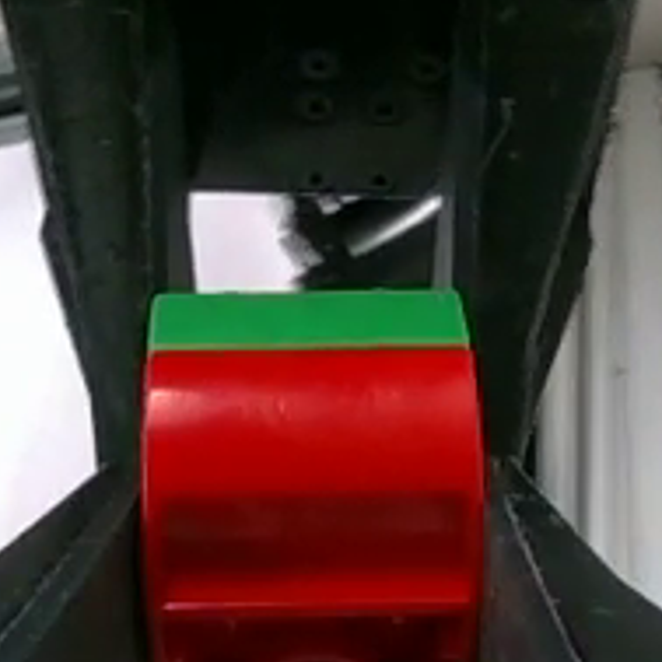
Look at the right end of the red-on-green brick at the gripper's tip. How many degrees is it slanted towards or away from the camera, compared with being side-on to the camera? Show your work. Ends: right <467, 317>; left <151, 324>
Axis, left to right (right, down, forward): [0.99, -0.03, 0.11]
Result: 6 deg away from the camera
